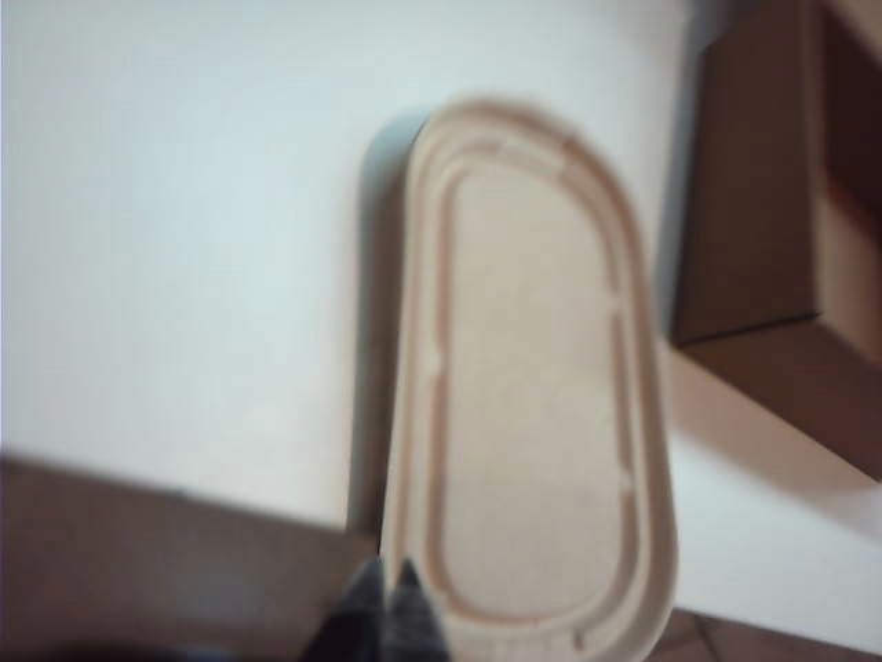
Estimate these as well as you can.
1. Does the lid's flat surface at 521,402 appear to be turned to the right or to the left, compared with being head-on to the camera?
Right
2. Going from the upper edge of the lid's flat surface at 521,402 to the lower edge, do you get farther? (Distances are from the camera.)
No
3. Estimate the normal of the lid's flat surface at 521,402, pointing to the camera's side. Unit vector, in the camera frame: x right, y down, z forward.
x=0.55, y=-0.21, z=-0.81
